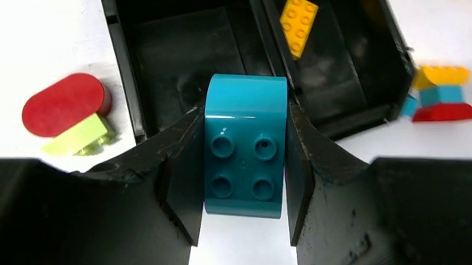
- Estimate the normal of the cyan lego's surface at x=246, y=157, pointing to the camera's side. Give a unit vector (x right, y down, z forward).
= [-0.05, 0.29, -0.95]
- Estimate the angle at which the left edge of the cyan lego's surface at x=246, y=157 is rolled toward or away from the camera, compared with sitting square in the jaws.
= 1° toward the camera.
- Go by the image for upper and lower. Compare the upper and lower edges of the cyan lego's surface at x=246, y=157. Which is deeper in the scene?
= The lower edge.
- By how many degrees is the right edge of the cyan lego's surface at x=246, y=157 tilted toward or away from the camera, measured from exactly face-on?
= 1° toward the camera.
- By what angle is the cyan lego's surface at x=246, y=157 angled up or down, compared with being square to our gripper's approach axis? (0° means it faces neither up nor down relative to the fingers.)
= 44° up.
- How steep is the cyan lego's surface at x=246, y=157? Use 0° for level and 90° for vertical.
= 24°.
